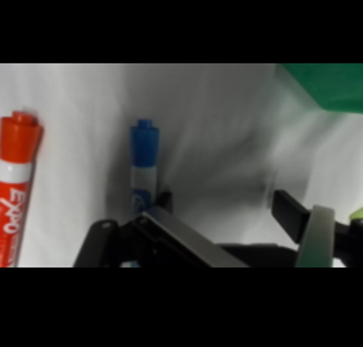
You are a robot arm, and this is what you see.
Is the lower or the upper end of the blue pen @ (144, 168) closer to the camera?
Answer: upper
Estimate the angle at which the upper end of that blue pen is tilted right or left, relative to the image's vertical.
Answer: right by 1 degree
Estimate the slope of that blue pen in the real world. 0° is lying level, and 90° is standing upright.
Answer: 1 degree
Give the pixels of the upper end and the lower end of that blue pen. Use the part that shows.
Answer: (145, 120) and (143, 216)
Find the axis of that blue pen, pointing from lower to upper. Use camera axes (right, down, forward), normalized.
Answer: [0.06, -0.96, -0.29]
